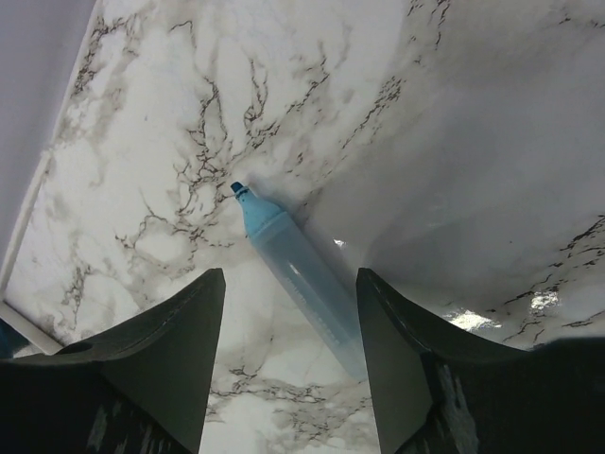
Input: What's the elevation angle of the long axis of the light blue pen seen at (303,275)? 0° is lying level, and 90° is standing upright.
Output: 4°
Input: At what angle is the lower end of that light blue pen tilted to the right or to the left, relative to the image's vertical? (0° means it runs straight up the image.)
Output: to the right by 34°
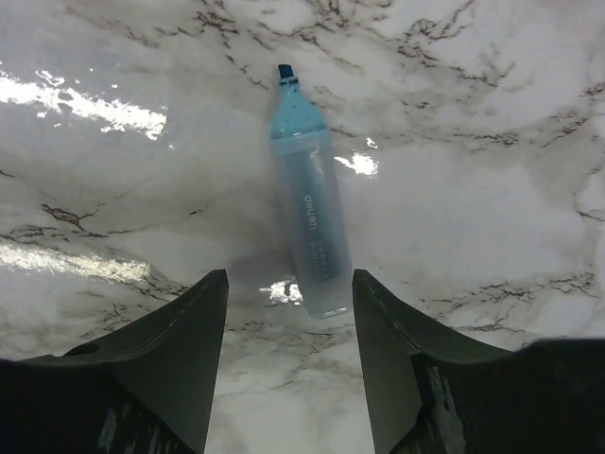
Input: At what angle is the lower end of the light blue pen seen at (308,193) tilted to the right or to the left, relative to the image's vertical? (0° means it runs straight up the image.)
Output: to the right by 10°
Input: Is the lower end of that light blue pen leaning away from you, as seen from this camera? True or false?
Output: true
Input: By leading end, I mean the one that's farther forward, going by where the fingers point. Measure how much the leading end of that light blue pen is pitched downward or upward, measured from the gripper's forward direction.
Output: upward by 57°
